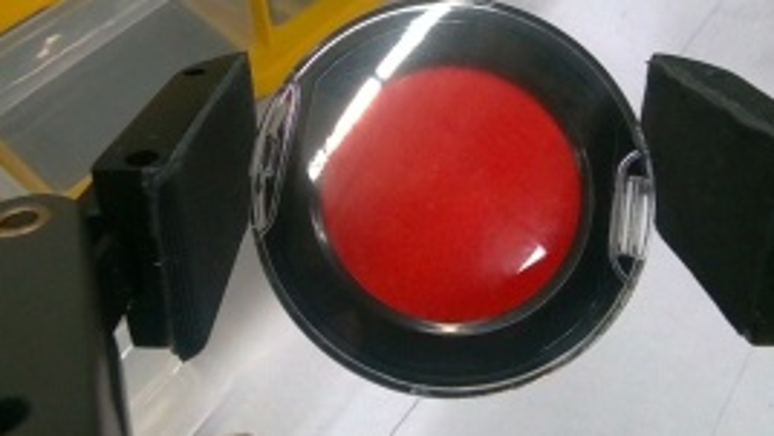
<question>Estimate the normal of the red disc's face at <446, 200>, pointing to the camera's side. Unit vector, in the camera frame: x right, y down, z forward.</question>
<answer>(-0.04, -0.10, -0.99)</answer>
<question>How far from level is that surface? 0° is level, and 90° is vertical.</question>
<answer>23°</answer>
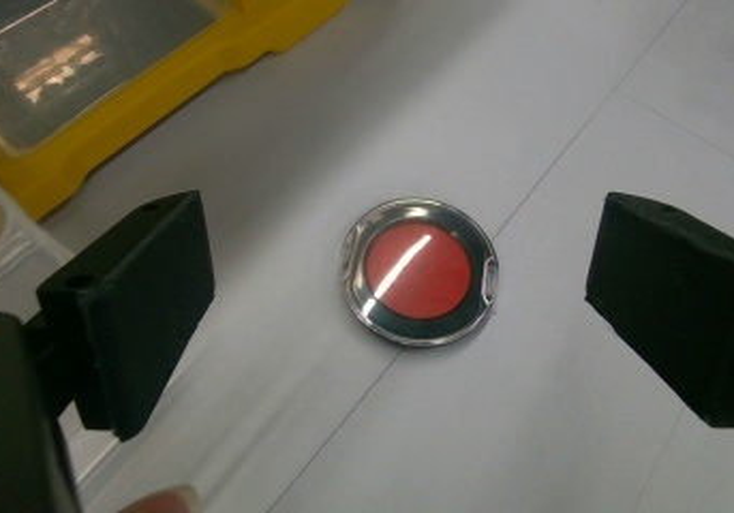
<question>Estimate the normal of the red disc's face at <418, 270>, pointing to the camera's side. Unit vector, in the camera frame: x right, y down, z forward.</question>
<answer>(0.04, -0.41, -0.91)</answer>
